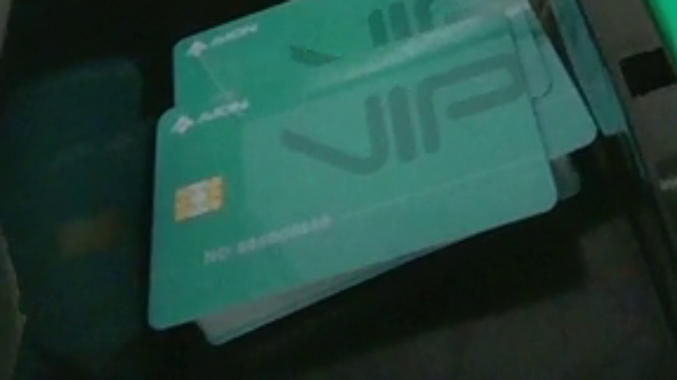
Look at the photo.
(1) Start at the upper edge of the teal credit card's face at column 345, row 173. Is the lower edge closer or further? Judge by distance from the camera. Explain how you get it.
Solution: Normal (right, down, forward): x=-0.34, y=-0.48, z=-0.81
Result: closer
